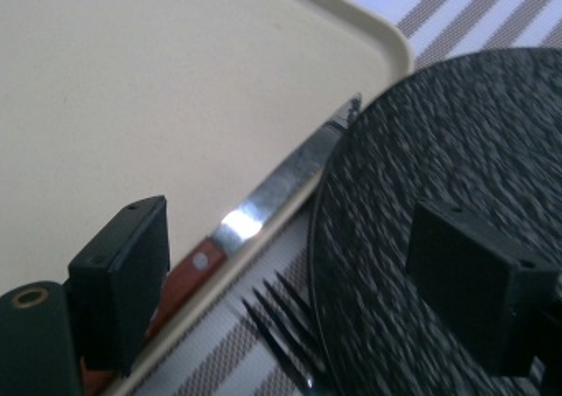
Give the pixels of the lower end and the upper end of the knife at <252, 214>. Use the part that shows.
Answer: <136, 332> and <365, 99>
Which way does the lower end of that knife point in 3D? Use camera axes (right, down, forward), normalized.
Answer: [-0.66, 0.68, -0.30]
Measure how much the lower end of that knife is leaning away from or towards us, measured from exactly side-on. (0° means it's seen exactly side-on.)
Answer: towards us by 15 degrees
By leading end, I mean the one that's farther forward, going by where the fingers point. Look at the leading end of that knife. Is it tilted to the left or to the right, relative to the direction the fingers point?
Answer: to the right
